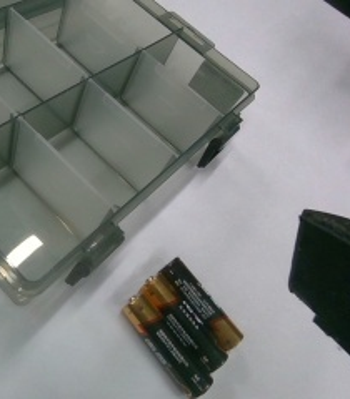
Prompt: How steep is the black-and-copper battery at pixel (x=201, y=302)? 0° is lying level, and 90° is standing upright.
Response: 1 degree

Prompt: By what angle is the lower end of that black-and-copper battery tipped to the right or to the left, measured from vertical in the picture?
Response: Right by 40 degrees

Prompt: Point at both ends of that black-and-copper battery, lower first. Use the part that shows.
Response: (x=236, y=345) and (x=168, y=264)

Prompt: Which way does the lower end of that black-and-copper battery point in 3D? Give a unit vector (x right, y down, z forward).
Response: x=0.65, y=0.75, z=-0.11

